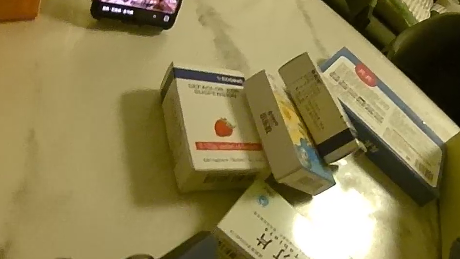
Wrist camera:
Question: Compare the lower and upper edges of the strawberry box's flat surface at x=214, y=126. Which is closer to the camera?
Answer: Lower

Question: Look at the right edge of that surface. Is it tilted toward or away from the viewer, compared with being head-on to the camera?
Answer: Away

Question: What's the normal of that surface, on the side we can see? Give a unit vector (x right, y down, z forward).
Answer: [0.42, -0.57, -0.71]

